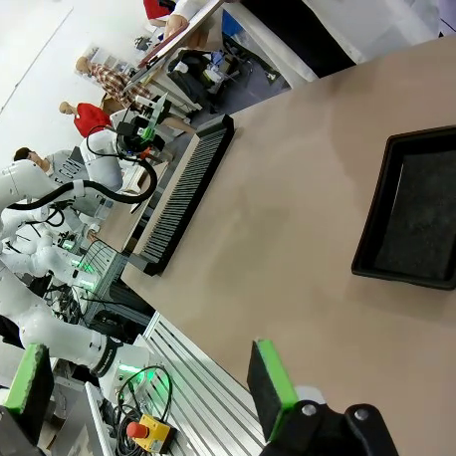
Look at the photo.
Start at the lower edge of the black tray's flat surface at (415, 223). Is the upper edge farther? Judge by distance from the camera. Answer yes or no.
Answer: yes
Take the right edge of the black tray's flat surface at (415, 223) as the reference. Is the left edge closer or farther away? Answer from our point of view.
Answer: farther away
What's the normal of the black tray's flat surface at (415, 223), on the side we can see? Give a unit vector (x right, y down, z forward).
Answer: x=-0.75, y=-0.48, z=-0.45
